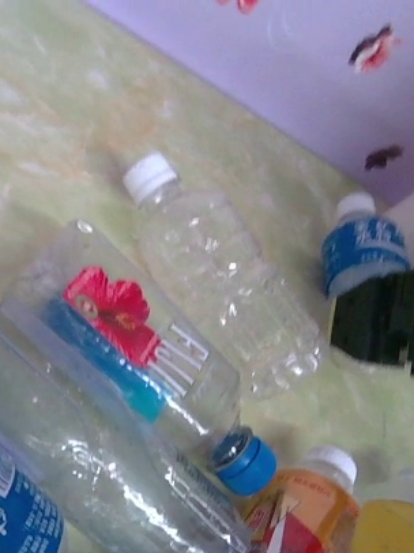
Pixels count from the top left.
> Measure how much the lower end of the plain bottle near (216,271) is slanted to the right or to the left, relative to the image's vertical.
Right by 38°.
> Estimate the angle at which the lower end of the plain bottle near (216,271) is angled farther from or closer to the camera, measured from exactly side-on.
Closer by 10°.
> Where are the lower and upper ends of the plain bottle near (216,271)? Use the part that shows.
(300,379) and (133,166)
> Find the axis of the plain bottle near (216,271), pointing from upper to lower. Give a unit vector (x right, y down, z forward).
x=0.60, y=0.79, z=-0.16
